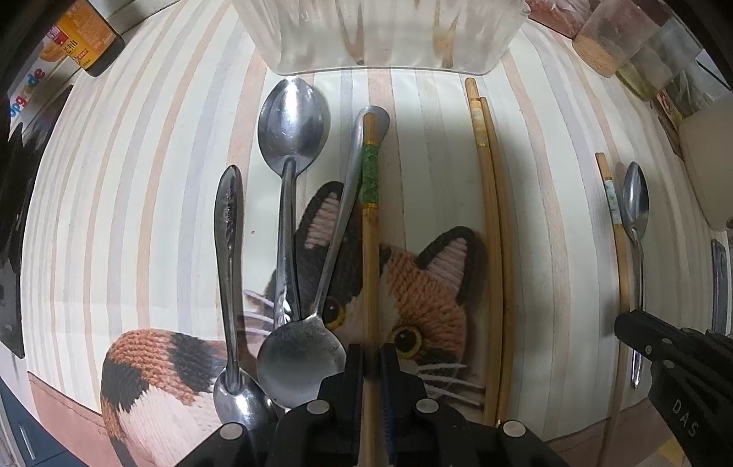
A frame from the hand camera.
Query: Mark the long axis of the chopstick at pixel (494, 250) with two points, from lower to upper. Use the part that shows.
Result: (486, 425) and (468, 77)
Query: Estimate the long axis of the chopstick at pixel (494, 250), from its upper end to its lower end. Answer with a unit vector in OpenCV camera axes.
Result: [0.01, 0.98, -0.19]
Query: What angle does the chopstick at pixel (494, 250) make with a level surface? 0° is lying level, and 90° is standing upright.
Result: 2°.
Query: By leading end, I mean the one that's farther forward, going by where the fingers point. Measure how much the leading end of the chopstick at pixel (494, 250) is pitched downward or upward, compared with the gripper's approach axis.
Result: 73° upward.
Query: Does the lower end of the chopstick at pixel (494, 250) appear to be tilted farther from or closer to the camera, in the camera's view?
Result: Closer to the camera.
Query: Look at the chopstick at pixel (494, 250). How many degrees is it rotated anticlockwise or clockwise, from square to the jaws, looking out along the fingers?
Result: 1° anticlockwise.
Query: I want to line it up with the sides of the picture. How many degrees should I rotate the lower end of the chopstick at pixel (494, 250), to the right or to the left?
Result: Turn it 3° to the left.
